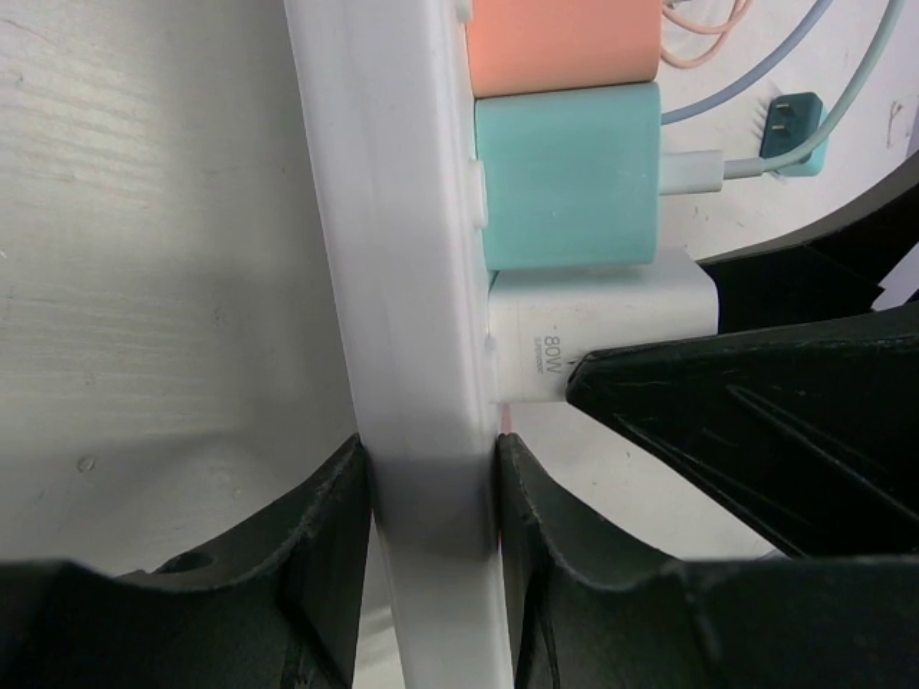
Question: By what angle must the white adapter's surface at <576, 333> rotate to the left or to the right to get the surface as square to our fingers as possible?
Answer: turn it 1 degree to the right

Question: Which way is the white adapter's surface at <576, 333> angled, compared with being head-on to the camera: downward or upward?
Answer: downward

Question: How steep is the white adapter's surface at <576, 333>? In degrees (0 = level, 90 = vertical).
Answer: 43 degrees

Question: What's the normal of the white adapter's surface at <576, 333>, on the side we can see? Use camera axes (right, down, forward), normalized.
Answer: (-0.02, 0.26, -0.97)

